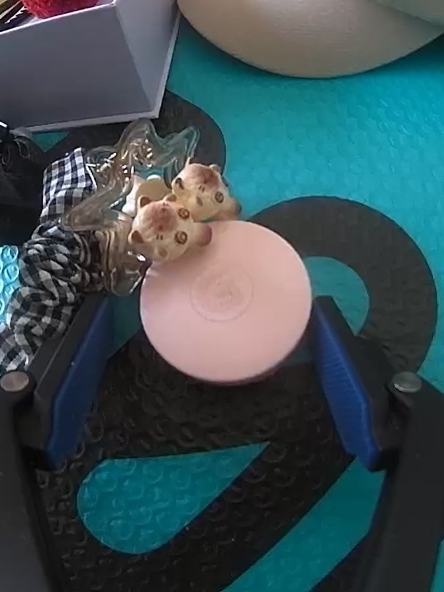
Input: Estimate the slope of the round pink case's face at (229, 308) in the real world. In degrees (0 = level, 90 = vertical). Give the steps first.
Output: Normal (right, down, forward): x=-0.09, y=-0.22, z=-0.97
Up: x=-0.11, y=-0.32, z=-0.94
Result: 6°.
